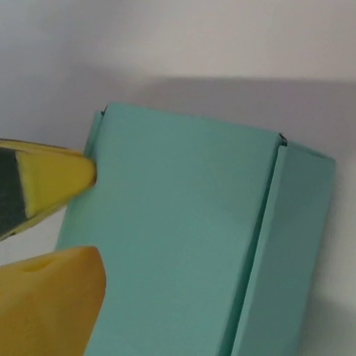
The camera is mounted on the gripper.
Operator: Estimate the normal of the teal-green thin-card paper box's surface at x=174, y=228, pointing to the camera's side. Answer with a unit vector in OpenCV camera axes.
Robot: x=-0.73, y=-0.14, z=-0.66
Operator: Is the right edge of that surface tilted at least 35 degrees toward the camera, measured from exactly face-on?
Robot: Yep
